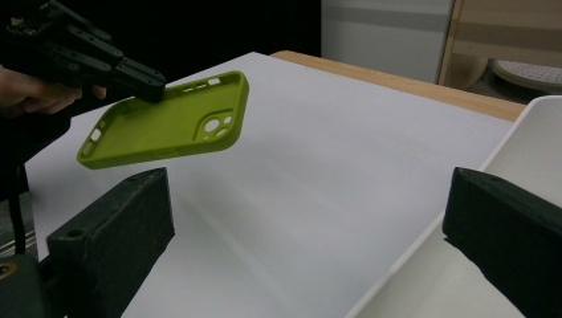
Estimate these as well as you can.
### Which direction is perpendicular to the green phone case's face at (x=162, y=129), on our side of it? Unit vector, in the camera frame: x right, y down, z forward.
[-0.32, -0.61, -0.73]

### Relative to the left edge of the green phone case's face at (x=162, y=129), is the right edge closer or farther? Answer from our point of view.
Closer

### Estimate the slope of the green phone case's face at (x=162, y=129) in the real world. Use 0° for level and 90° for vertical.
18°

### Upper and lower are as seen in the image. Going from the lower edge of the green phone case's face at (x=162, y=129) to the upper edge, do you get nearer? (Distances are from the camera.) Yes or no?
No

